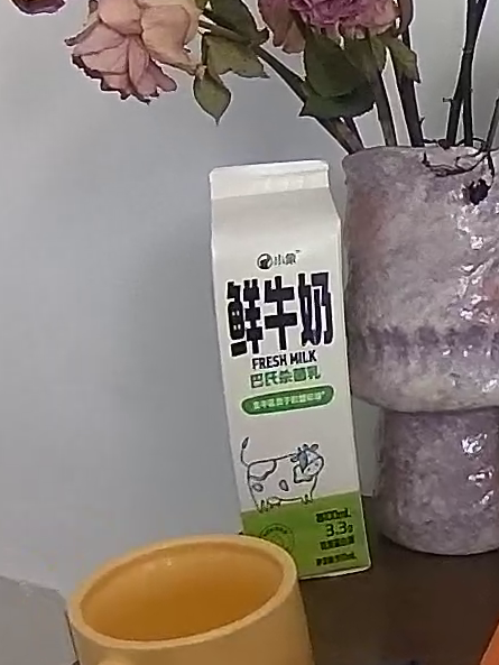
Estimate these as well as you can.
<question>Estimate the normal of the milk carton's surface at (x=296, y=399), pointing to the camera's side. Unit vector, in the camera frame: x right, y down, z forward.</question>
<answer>(0.07, 0.13, -0.99)</answer>
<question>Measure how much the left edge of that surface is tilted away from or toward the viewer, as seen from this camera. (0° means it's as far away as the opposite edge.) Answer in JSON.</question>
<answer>{"direction": "toward", "degrees": 7}</answer>
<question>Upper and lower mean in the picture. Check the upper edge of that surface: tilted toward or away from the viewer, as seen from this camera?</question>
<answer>toward</answer>
